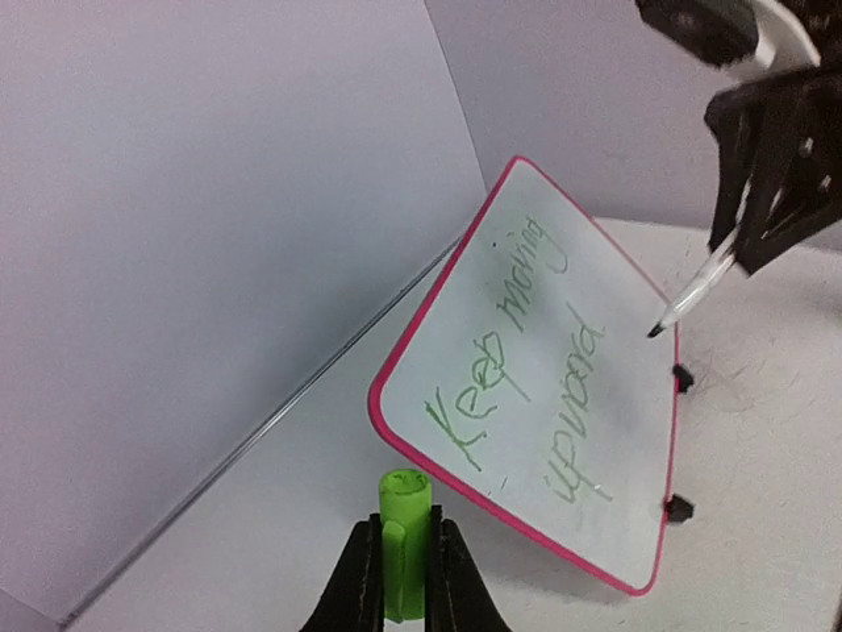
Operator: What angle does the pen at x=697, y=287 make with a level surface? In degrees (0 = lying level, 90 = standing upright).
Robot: 18 degrees
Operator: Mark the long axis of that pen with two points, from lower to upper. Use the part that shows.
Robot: x=650, y=338 and x=742, y=233
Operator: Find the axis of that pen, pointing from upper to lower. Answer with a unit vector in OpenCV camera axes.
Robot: (-0.74, 0.67, 0.06)
